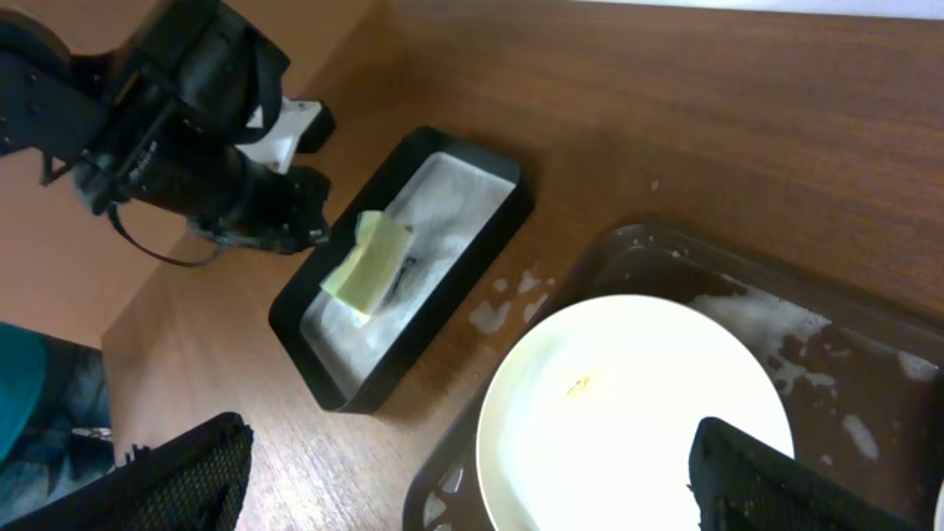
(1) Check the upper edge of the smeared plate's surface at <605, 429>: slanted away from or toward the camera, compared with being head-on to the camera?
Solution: Away
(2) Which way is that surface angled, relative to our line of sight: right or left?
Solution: Left
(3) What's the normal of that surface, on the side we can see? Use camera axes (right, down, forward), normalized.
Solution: (-0.51, -0.45, -0.73)
